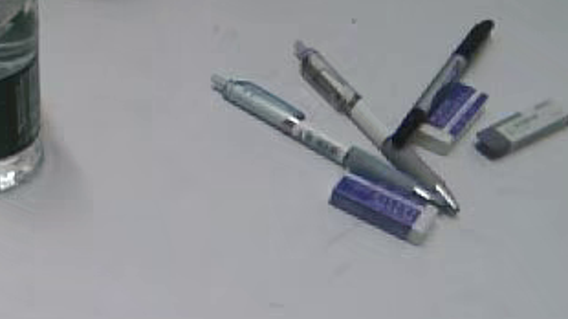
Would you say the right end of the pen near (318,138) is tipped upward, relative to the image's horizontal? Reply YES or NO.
NO
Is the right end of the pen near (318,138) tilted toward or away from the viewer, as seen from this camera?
toward the viewer
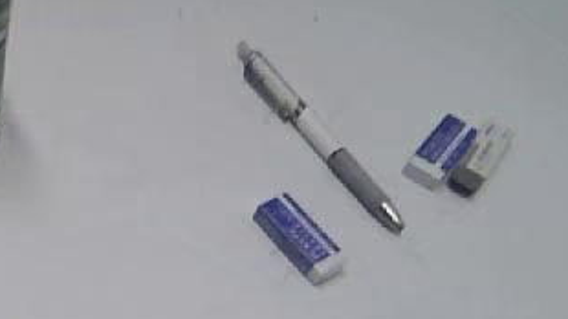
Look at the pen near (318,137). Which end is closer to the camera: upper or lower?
the lower end
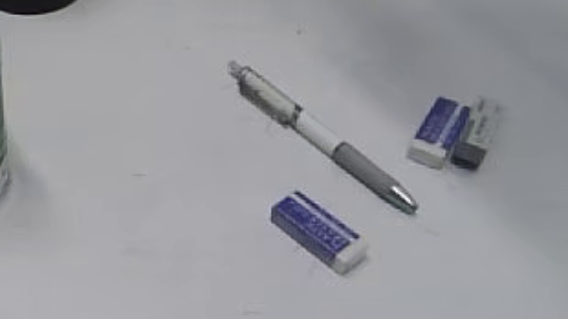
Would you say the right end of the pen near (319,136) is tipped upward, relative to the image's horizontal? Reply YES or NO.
NO
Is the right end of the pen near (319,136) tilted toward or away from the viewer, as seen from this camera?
toward the viewer
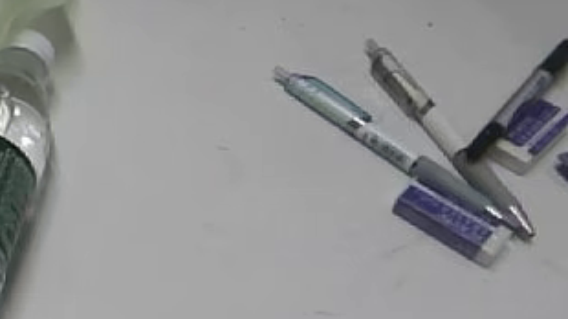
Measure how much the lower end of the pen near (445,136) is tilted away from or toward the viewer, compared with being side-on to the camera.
toward the viewer by 30 degrees
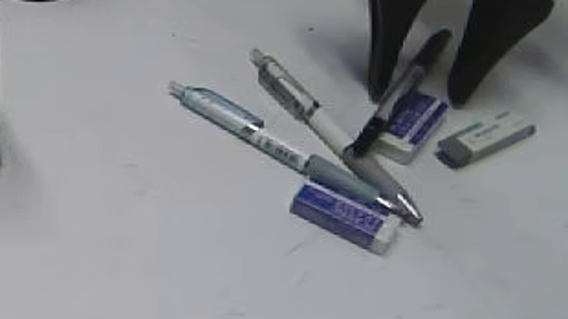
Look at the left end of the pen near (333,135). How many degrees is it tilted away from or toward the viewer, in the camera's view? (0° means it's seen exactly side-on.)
away from the viewer by 31 degrees
